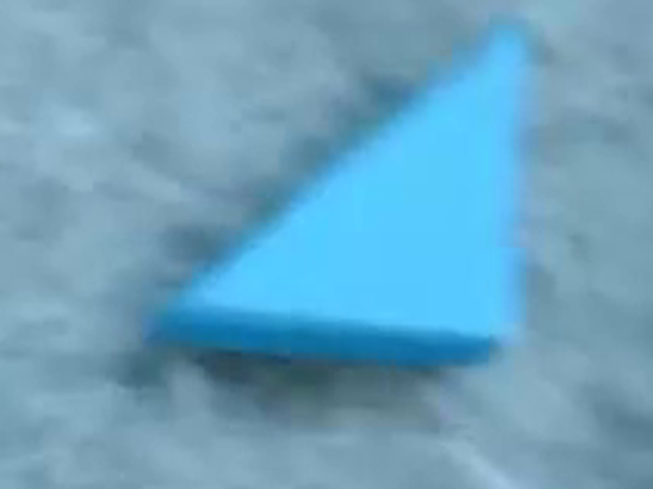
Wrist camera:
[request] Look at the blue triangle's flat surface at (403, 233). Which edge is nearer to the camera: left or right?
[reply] Left.
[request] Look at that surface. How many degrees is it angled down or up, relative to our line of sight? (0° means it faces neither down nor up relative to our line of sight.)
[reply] 24 deg up.
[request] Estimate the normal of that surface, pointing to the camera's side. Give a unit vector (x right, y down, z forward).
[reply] (0.35, -0.37, -0.86)
